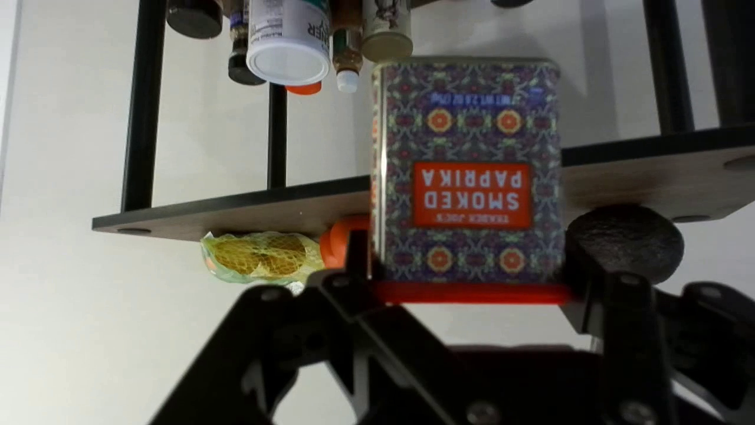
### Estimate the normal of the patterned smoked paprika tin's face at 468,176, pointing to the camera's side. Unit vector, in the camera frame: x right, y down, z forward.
x=0.00, y=-0.12, z=-0.99

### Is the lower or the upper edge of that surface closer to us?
Lower.

